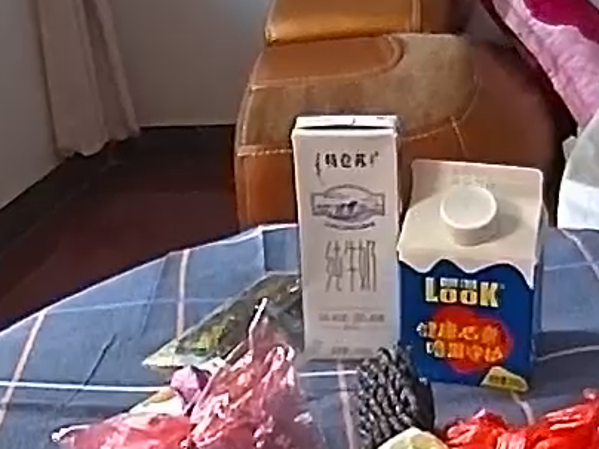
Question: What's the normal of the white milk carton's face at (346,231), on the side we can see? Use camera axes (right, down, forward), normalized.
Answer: (-0.13, 0.34, -0.93)

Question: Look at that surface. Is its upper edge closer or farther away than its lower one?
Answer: Closer

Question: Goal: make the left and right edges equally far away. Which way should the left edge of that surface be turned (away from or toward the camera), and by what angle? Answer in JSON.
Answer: {"turn": "toward", "degrees": 5}

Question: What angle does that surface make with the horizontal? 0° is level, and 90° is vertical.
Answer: 89 deg

